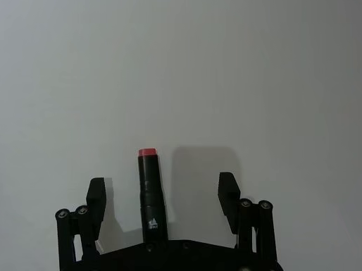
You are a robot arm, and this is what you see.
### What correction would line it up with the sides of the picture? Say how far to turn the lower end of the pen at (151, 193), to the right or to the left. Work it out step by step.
Ends: lower (155, 243); upper (148, 148)
Result: turn it left by 5°

